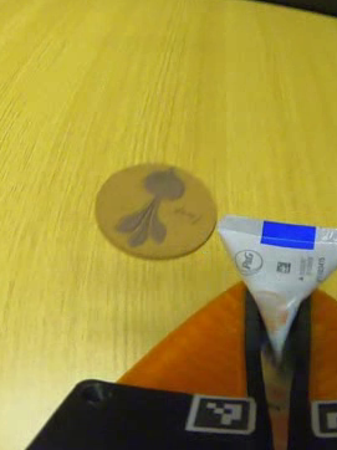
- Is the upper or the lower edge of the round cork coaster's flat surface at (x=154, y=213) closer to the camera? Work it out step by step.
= Normal (right, down, forward): [0.06, -0.50, -0.86]
Result: The lower edge
